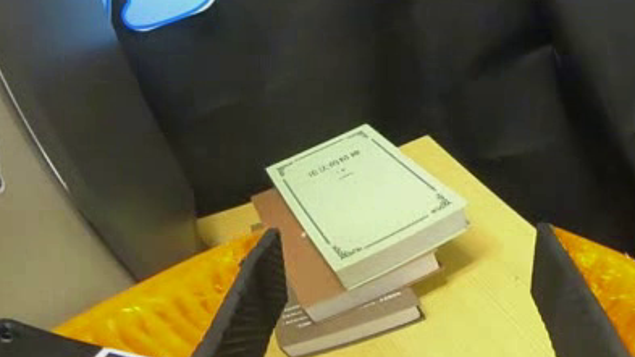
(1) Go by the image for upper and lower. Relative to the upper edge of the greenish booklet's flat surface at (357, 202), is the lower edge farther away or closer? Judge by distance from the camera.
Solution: closer
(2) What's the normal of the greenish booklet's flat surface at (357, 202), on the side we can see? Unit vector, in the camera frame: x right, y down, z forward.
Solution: [-0.35, -0.69, -0.64]
